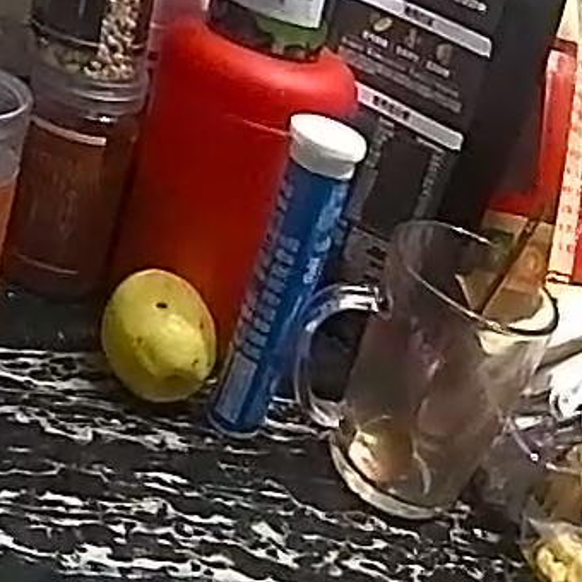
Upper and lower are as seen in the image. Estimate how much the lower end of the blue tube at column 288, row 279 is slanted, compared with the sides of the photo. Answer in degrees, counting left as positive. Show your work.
Ends: lower column 233, row 437; upper column 334, row 118
Result: 18
